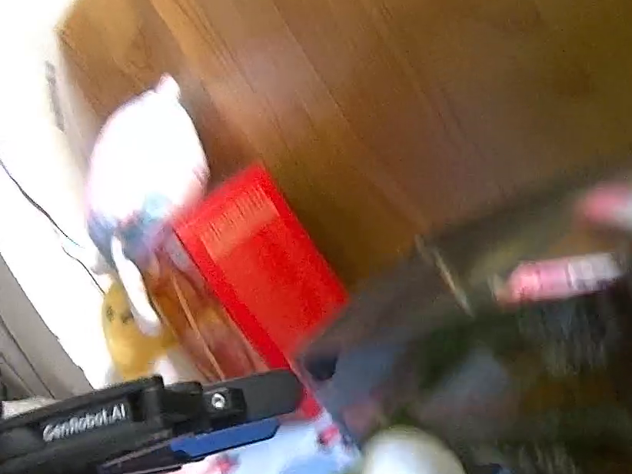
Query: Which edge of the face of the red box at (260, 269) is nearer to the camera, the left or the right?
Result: left
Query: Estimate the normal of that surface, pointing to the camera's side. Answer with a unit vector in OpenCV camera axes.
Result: (0.42, -0.26, -0.87)
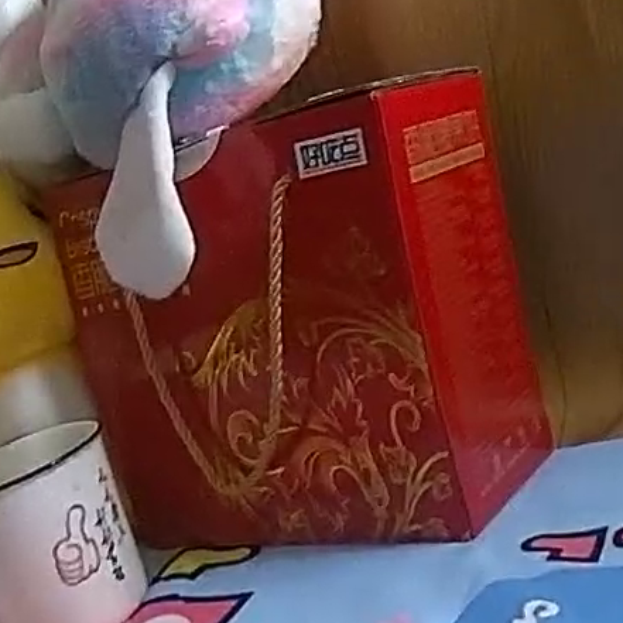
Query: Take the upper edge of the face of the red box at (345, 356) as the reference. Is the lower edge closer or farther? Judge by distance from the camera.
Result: farther
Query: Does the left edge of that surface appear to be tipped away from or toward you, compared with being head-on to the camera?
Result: away
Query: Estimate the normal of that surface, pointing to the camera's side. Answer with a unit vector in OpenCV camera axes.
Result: (-0.53, 0.28, -0.80)
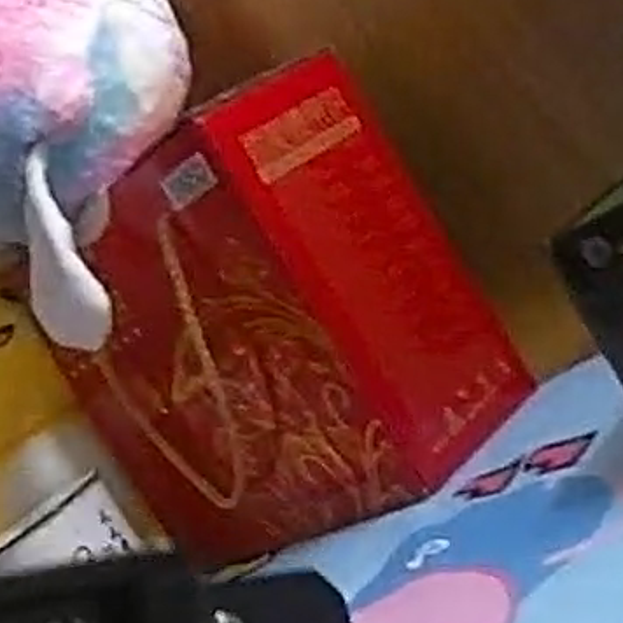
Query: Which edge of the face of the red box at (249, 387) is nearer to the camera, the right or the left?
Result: right
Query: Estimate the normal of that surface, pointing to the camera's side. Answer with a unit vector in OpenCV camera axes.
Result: (-0.58, 0.43, -0.69)
